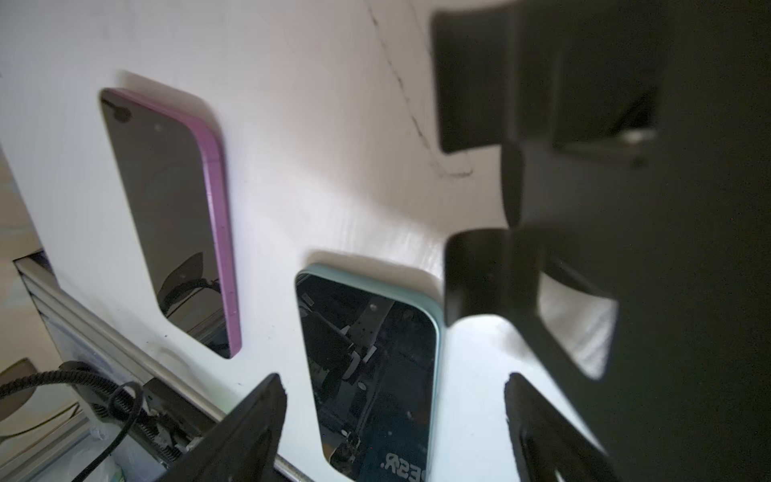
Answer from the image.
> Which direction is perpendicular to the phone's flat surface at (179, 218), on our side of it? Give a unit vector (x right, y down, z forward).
(-0.40, 0.42, -0.81)
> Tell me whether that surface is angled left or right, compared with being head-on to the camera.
Left.
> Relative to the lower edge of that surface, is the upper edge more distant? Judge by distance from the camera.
No.
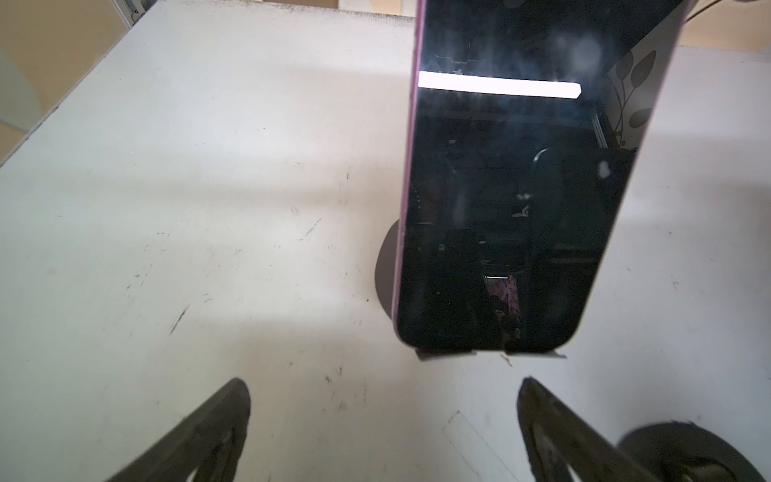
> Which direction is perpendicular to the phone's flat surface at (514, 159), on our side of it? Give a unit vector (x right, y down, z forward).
(0.04, 0.34, -0.94)
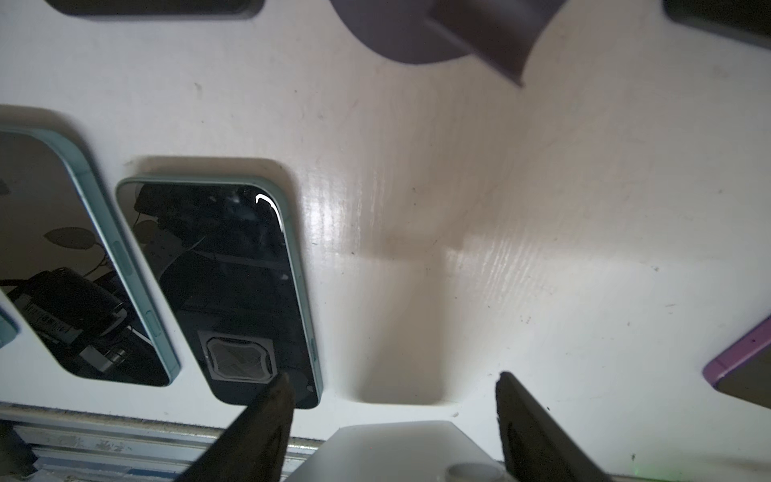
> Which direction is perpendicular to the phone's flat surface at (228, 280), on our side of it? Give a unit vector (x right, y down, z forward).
(-0.07, 0.50, -0.86)
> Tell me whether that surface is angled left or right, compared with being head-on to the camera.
Left.
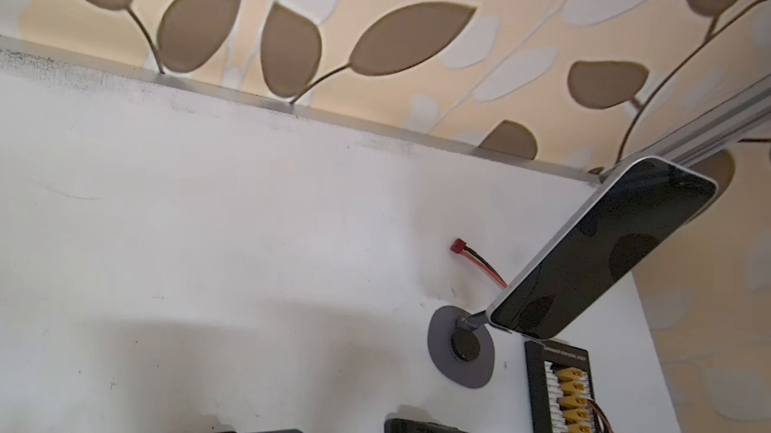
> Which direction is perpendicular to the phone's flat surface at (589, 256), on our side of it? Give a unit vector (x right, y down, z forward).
(0.26, 0.45, -0.86)
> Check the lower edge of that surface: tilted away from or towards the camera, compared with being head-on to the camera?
Away from the camera.
